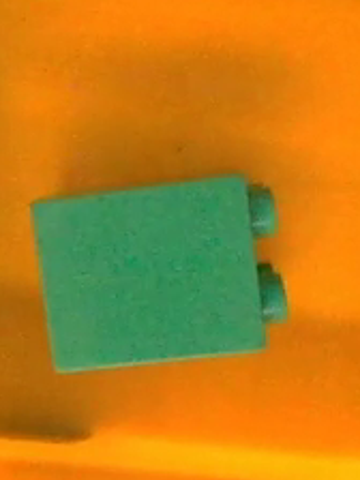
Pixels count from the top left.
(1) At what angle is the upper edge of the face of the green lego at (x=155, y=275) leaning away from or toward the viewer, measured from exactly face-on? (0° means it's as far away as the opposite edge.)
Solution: Toward the viewer by 11°
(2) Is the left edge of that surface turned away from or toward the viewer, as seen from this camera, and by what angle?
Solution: Away from the viewer by 2°
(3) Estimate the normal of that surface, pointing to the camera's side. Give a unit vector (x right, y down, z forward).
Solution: (-0.01, 0.14, -0.99)
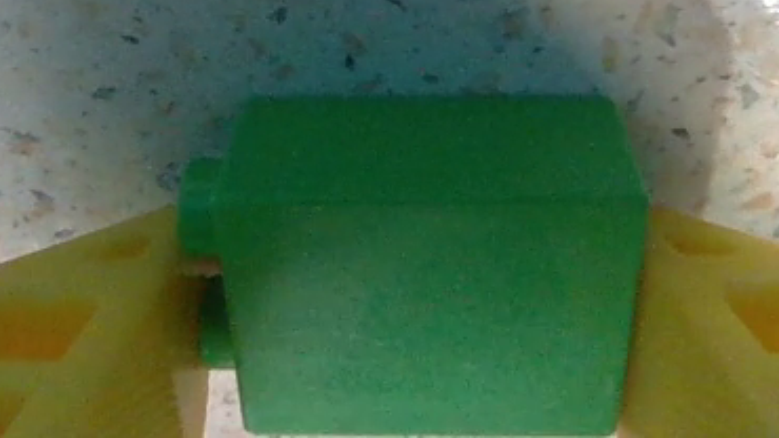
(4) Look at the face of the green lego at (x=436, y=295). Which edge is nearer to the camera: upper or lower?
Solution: The upper edge
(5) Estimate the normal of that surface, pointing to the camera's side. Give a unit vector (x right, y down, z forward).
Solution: (-0.02, 0.66, -0.75)
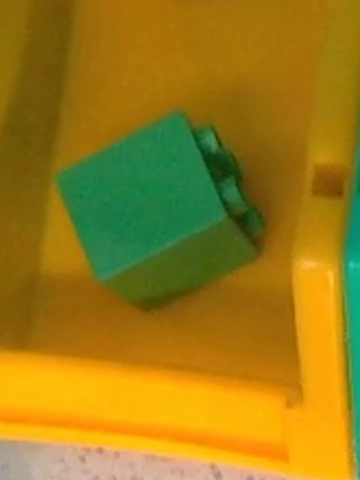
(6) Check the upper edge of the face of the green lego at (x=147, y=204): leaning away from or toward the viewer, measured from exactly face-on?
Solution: Away from the viewer
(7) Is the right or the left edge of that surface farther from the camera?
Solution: The left edge
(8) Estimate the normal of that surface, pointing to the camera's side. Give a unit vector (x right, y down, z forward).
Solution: (-0.35, -0.30, -0.89)
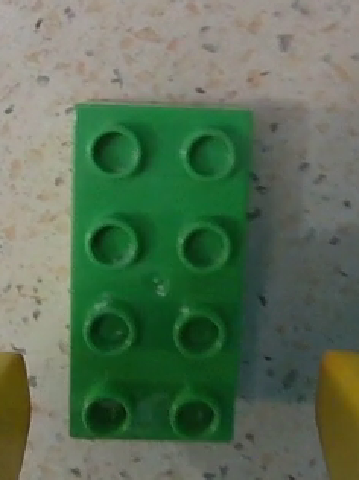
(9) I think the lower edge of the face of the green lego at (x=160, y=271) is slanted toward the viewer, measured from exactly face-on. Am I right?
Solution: No
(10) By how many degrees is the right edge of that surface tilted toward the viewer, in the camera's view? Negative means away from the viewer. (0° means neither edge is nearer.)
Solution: -1
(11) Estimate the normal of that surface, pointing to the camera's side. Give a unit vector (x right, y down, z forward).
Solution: (0.05, 0.26, -0.96)
